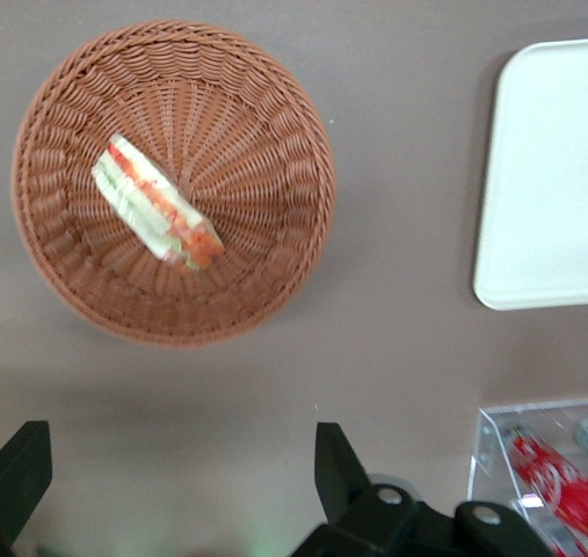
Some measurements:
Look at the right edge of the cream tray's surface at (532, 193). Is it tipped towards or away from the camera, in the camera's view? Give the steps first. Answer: Normal (right, down, forward): x=0.17, y=0.32, z=-0.93
Result: Away from the camera.
